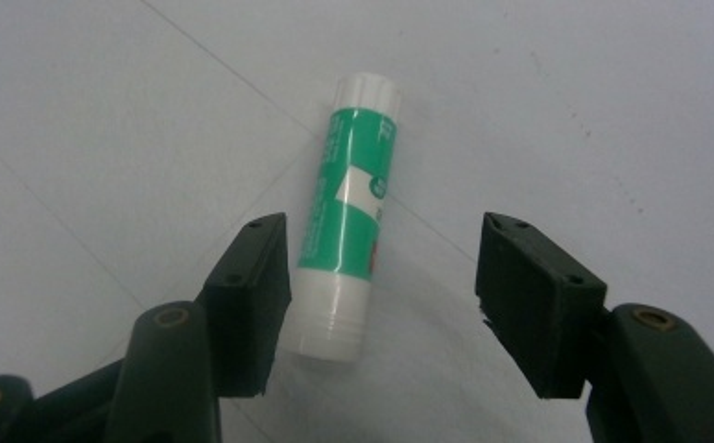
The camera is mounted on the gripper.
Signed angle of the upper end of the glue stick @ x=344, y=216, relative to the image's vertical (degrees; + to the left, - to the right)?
-11
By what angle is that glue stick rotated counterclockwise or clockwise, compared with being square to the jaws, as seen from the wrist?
12 degrees CW
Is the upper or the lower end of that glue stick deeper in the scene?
Upper
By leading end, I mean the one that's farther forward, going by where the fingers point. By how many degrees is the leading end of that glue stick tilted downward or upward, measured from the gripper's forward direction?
59 degrees up
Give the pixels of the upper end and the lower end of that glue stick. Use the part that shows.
x=372, y=74 and x=317, y=357
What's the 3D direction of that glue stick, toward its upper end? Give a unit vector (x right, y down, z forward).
x=0.18, y=-0.95, z=0.24
